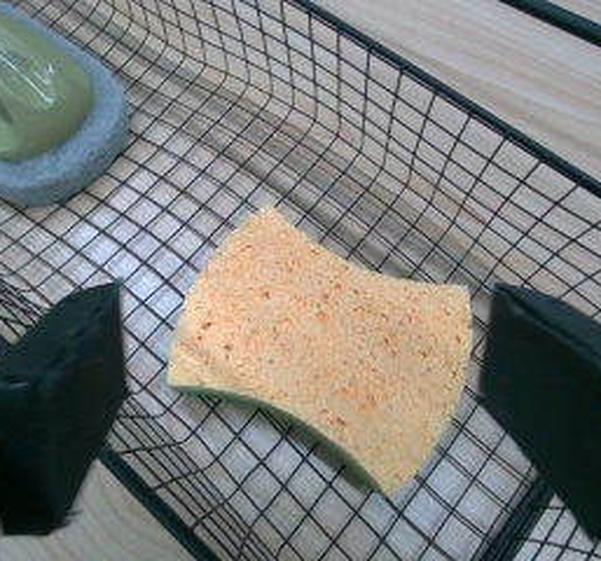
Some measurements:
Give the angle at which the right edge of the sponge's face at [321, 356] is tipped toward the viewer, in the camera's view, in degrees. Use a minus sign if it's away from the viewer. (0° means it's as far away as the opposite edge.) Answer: -5
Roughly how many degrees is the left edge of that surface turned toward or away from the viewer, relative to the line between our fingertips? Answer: 2 degrees away
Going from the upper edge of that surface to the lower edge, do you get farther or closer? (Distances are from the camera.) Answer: closer
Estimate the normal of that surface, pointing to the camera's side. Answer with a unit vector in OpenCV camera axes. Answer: [0.05, -0.37, -0.93]
